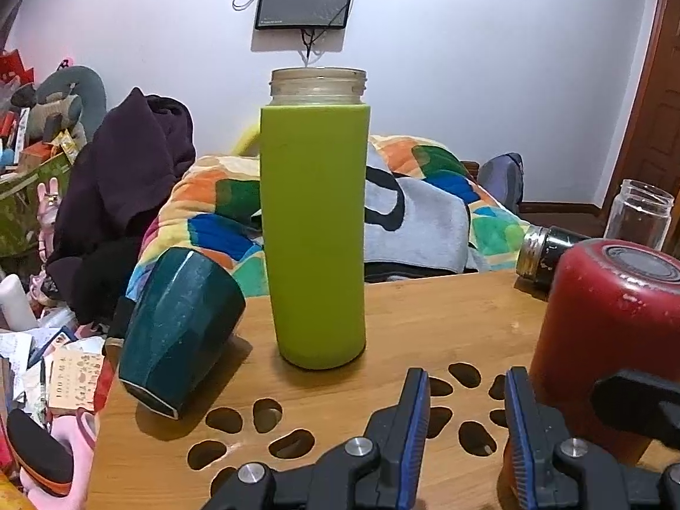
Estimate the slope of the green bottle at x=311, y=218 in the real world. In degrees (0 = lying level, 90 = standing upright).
89 degrees

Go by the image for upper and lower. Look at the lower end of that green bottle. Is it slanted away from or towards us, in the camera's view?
away from us

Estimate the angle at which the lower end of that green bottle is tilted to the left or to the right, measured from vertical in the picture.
to the right by 1 degree

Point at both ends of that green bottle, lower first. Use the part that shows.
x=323, y=369 and x=318, y=67

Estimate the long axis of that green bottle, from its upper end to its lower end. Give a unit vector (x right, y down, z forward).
[0.02, 0.90, 0.43]

